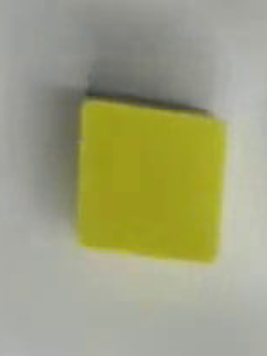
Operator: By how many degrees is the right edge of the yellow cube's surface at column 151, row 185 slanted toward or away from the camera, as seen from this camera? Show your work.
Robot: Normal (right, down, forward): (0.02, 0.05, -1.00)
Result: Away by 2°
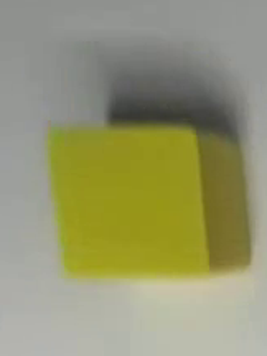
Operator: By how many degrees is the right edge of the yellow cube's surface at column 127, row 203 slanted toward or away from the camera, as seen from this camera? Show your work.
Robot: Normal (right, down, forward): (-0.32, -0.03, -0.95)
Result: Toward by 19°
